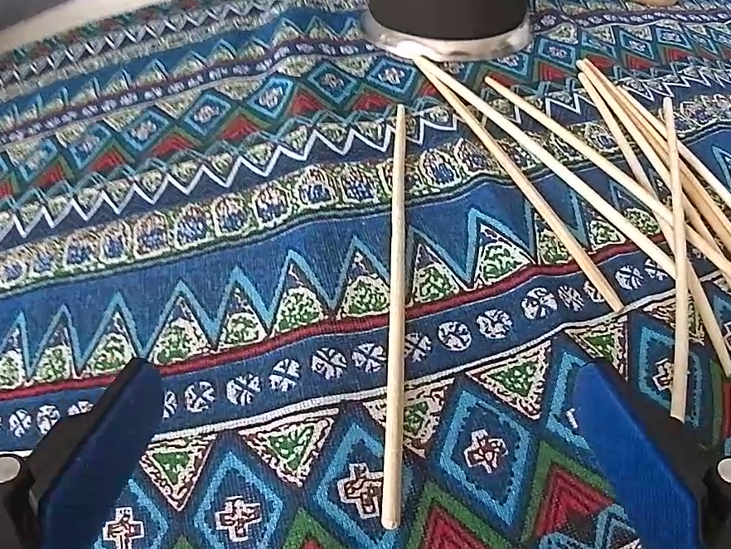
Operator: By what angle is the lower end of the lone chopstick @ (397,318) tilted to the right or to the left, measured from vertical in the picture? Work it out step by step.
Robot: Ends: lower (390,530); upper (399,104)
Result: To the left by 1 degree.
